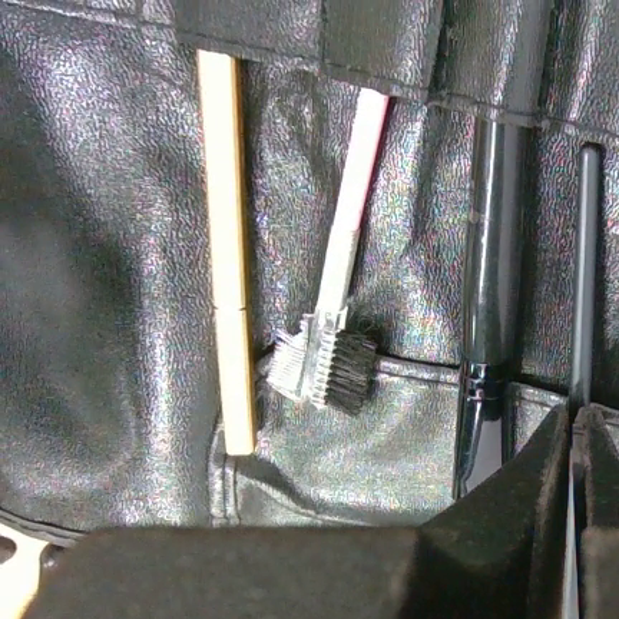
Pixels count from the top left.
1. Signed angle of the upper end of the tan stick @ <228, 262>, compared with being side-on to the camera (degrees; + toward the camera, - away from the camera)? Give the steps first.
Ends: upper <215, 53>; lower <240, 455>
Axis, lower to upper (right, down, forward): x=0.00, y=-0.92, z=-0.39
Result: 21
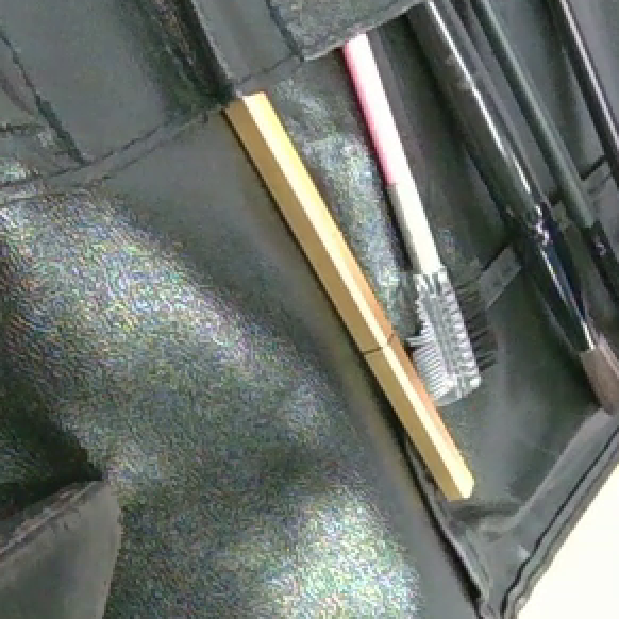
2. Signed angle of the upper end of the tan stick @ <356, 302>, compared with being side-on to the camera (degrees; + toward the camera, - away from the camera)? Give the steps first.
Ends: upper <242, 97>; lower <465, 498>
Axis, lower to upper (right, down, forward): x=-0.48, y=-0.83, z=-0.30
Result: 19
